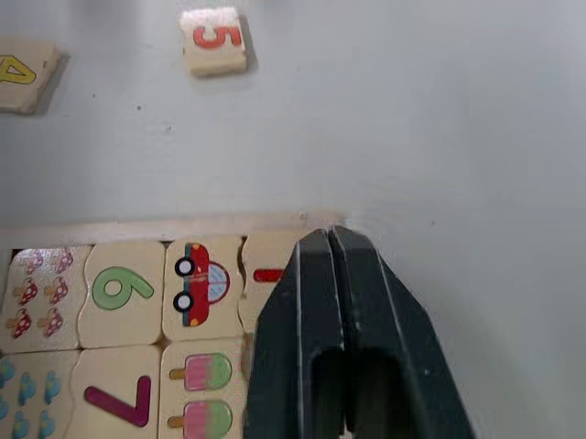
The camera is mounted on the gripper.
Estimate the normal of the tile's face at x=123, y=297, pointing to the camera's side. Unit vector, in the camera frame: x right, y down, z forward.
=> [0.00, -0.31, -0.95]
